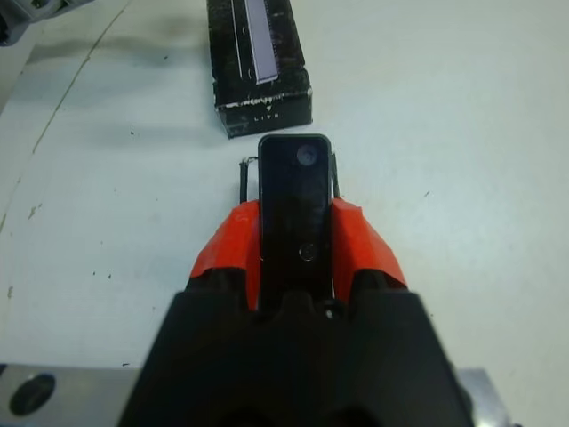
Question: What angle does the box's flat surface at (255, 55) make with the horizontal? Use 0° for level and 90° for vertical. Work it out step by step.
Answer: Normal (right, down, forward): [-0.06, -0.37, -0.93]
Up: [-0.10, -0.39, -0.92]
Result: 2 degrees

